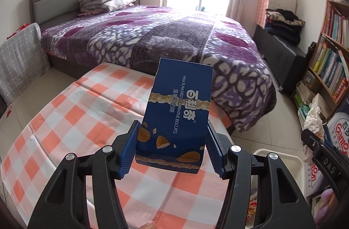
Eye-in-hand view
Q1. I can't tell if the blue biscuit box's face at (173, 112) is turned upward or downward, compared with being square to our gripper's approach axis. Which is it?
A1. upward

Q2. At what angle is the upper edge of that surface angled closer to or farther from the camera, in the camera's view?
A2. 16° farther from the camera

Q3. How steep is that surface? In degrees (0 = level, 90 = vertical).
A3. 21°

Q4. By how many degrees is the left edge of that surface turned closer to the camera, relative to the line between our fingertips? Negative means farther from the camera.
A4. -1

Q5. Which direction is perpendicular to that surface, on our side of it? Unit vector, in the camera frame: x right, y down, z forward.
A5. (0.01, -0.27, -0.96)

